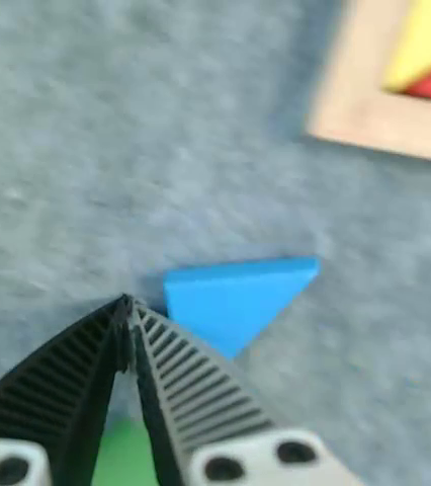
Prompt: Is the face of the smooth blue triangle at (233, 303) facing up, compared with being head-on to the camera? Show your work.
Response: Normal (right, down, forward): (0.05, 0.53, -0.85)
Result: No

